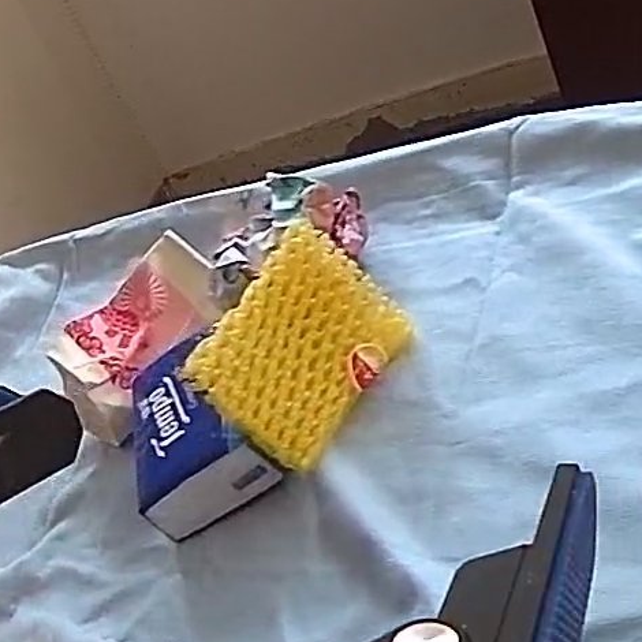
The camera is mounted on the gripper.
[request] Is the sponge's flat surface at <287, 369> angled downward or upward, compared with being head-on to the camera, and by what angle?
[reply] 18 degrees upward
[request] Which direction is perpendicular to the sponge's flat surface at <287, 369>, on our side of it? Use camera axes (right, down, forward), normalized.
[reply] x=0.37, y=-0.34, z=-0.86
